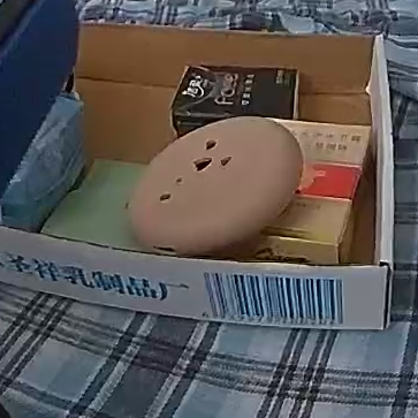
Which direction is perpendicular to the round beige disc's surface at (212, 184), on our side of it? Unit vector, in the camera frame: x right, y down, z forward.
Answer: (-0.37, -0.67, -0.64)
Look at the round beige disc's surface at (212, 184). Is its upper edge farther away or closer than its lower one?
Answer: farther away
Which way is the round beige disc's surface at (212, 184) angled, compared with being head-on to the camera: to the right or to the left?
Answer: left
